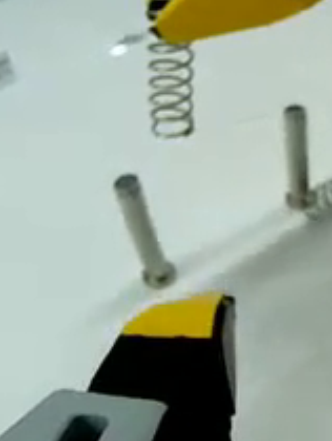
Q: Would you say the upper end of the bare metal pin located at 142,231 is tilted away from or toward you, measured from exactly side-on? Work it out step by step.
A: Ends: upper 123,175; lower 164,286
Axis, lower to upper (right, down, forward): x=-0.22, y=-0.73, z=-0.65
Result: Toward
